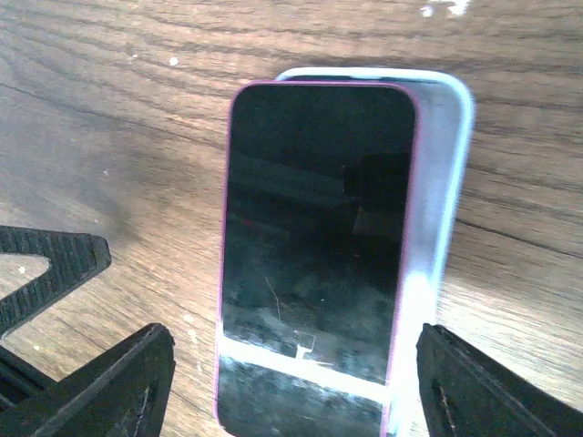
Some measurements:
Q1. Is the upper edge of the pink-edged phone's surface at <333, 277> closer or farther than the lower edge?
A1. closer

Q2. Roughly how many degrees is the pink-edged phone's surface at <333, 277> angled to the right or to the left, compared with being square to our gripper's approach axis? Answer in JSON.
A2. {"direction": "left", "degrees": 21}

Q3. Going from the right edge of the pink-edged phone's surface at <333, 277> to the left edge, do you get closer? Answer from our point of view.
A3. nope

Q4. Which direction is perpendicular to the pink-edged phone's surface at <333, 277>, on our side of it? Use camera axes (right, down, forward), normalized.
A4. x=-0.34, y=0.09, z=-0.94

